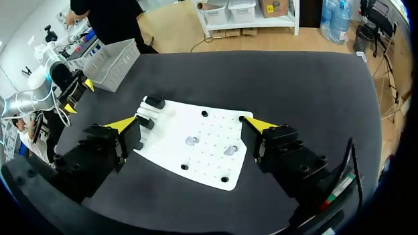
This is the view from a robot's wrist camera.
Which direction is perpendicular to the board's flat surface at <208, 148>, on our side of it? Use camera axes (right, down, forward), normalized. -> (-0.28, -0.38, -0.88)
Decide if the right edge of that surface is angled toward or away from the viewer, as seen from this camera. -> Toward.
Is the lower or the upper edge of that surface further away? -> Upper.
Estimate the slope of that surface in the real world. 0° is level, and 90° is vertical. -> 2°.
